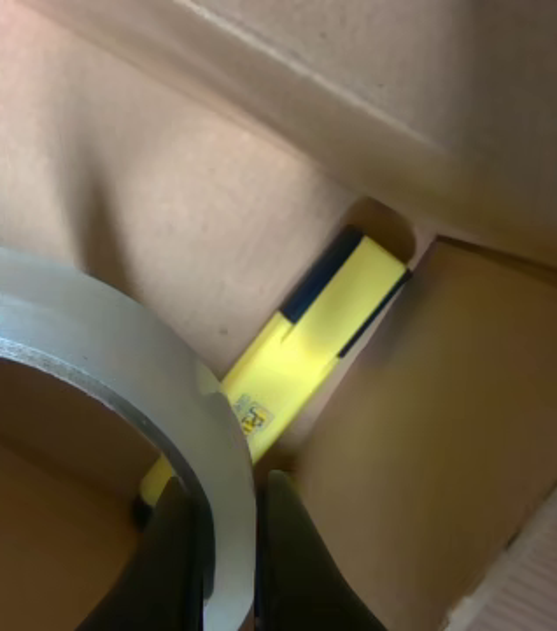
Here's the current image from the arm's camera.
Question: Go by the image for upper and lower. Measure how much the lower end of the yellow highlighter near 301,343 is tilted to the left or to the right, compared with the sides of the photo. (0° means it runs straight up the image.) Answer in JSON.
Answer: {"direction": "left", "degrees": 38}

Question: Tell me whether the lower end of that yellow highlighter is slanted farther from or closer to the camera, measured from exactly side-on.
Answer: farther

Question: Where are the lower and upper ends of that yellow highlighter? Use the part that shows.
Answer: 226,440 and 377,245

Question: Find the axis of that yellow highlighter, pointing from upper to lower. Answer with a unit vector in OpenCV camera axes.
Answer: x=-0.59, y=0.79, z=0.17

